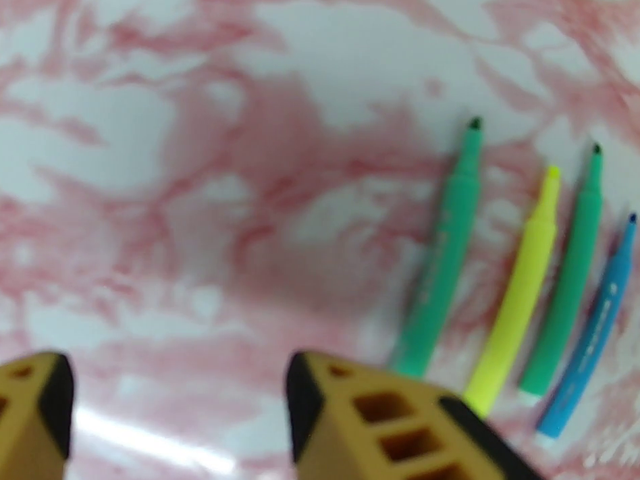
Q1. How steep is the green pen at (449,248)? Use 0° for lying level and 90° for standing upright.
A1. 3°

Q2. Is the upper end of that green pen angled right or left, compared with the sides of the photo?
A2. Right

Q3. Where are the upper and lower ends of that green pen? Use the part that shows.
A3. (476,117) and (405,374)

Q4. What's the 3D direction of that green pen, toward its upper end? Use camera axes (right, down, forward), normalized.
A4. x=0.31, y=-0.95, z=0.07

